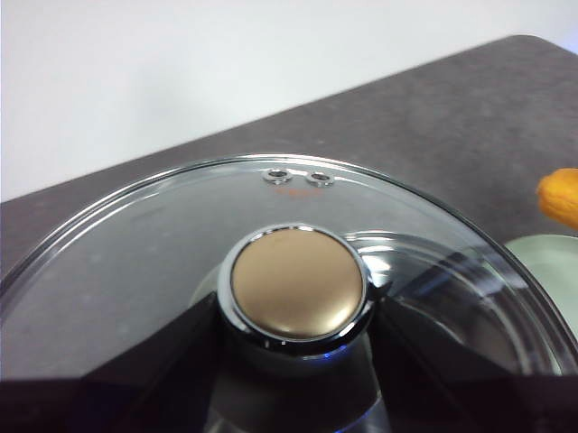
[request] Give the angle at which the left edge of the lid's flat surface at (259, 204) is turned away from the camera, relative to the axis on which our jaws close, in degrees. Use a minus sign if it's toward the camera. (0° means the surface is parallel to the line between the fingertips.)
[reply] -4
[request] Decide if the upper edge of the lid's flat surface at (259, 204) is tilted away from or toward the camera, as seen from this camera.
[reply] Away from the camera.
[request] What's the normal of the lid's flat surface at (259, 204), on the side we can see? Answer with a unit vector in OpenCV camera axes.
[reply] x=0.04, y=-0.64, z=-0.77
